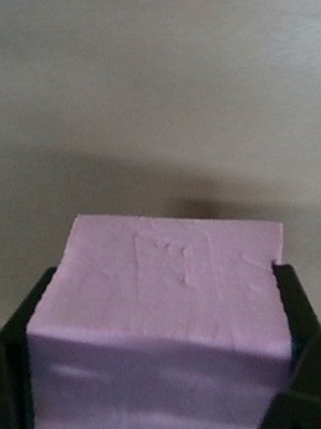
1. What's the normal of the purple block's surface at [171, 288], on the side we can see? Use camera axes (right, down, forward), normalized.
[0.01, -0.90, -0.43]
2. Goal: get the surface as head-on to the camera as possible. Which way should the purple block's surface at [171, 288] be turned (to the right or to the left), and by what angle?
Turn it to the left by 1 degree.
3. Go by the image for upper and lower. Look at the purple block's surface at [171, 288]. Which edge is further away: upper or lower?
The upper edge.
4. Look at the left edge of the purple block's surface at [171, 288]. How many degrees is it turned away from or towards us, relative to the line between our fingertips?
Towards us by 3 degrees.
